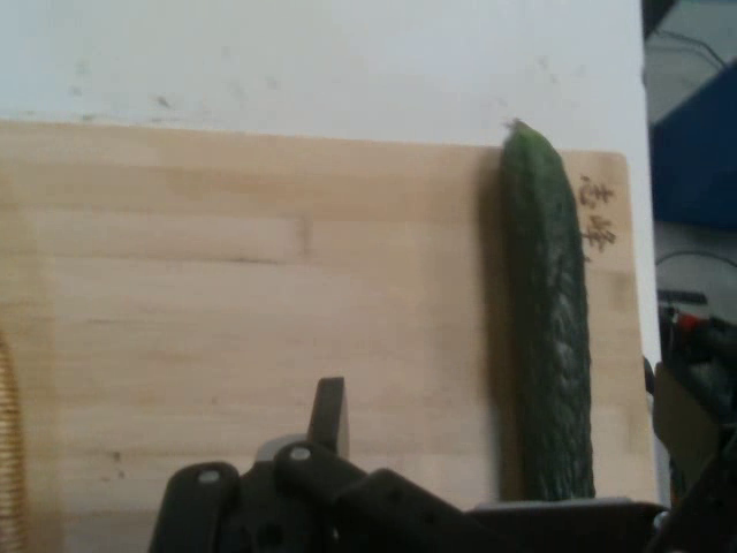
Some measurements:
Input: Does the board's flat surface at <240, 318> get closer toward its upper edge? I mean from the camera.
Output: nope
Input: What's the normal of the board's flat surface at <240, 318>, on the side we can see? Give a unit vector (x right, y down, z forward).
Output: [0.14, -0.23, -0.96]
